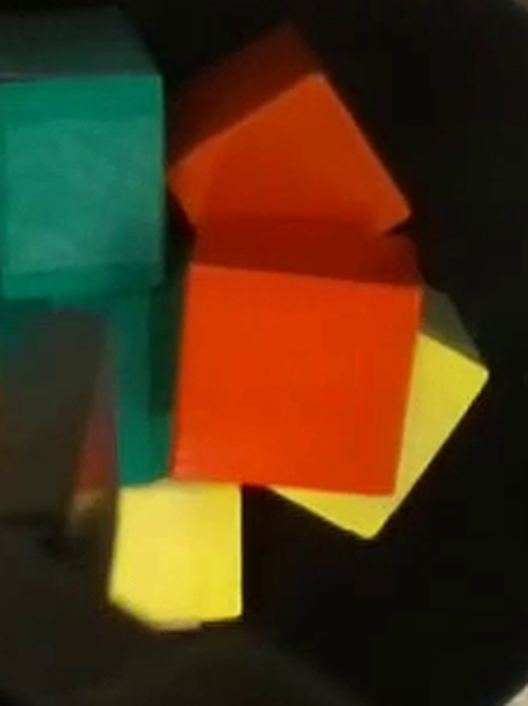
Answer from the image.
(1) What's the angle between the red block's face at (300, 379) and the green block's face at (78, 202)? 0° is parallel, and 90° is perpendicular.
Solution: 6 degrees
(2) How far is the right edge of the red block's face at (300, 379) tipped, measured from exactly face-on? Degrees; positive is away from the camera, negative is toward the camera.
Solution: 6
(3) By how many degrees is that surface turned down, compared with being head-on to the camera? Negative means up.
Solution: 24
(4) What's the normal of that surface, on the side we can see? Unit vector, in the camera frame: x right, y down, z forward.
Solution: x=0.08, y=0.39, z=-0.92
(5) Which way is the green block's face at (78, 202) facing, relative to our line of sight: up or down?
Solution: down
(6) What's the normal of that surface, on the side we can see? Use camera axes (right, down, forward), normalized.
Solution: x=0.18, y=0.39, z=-0.90
